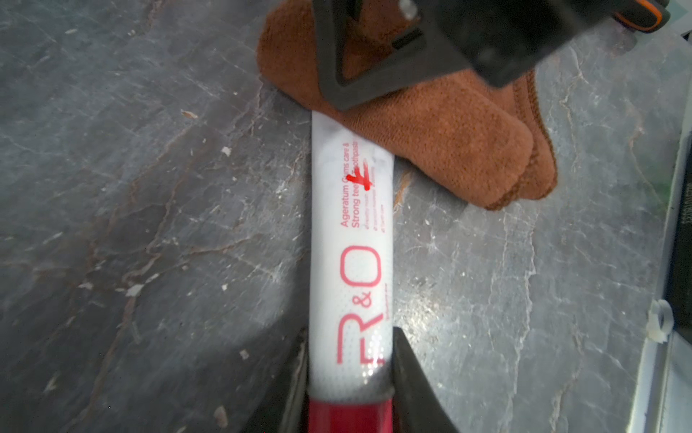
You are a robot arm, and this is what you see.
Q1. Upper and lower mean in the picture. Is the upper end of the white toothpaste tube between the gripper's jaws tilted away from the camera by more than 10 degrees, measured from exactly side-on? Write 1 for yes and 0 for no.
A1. 1

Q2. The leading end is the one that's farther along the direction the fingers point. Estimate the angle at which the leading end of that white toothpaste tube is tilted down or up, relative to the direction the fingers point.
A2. Up by 35 degrees

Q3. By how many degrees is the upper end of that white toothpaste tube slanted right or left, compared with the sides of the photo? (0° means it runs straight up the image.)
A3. 0 degrees

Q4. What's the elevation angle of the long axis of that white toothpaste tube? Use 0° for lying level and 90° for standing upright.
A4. 8 degrees

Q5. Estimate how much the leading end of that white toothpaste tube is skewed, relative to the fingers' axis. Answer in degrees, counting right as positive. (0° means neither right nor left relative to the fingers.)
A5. 1

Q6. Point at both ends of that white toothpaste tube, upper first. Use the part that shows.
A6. (352, 110) and (351, 432)

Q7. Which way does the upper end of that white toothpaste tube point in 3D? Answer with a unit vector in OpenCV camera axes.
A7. (0.01, -0.89, 0.45)

